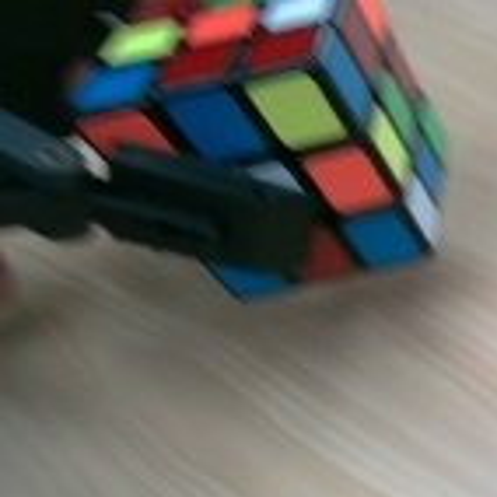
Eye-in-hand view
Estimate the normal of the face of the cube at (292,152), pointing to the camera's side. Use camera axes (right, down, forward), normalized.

[-0.22, 0.59, -0.78]

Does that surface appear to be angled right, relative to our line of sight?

Nope.

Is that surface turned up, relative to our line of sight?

Nope.

